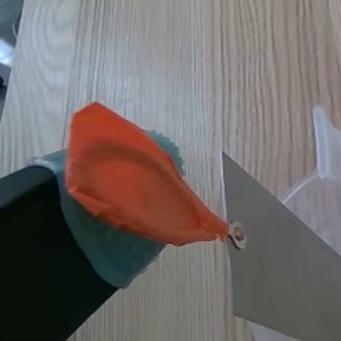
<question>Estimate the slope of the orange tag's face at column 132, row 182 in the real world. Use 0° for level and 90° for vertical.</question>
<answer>58°.</answer>
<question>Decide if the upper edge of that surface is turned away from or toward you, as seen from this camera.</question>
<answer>Away.</answer>
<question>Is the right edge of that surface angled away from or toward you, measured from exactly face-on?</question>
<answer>Away.</answer>
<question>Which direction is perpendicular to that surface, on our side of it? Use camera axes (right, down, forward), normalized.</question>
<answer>(0.55, -0.22, -0.80)</answer>
